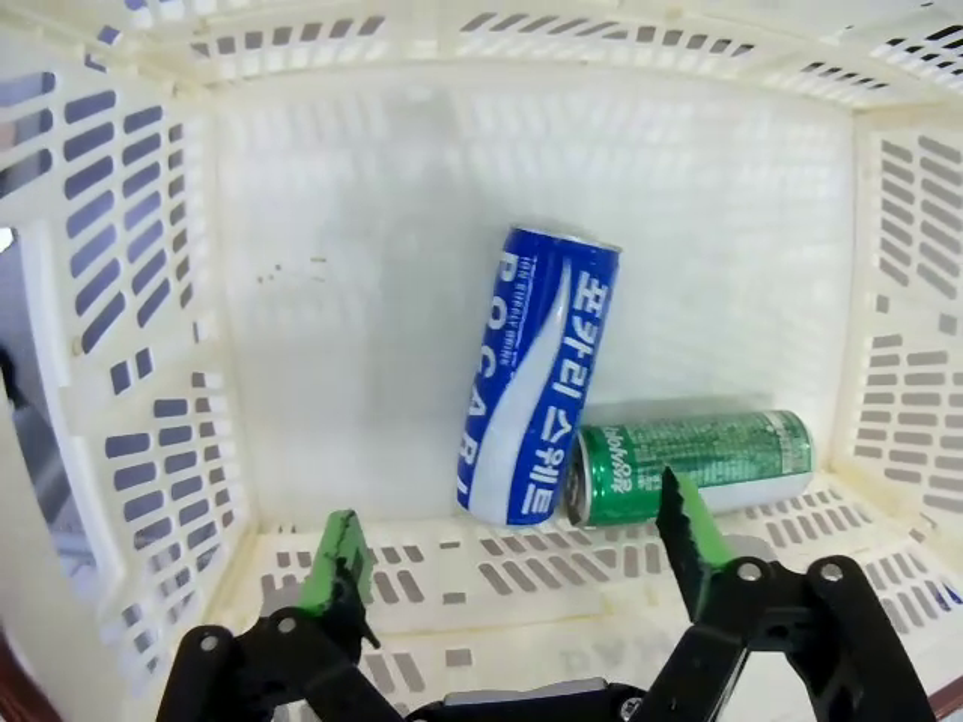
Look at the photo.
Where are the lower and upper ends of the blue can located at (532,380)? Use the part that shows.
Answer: (496,524) and (565,235)
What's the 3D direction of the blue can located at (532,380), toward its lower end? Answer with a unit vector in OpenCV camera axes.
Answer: x=-0.20, y=0.95, z=0.24
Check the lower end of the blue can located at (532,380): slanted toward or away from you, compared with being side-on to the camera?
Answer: away
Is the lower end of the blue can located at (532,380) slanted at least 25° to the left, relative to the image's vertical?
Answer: no
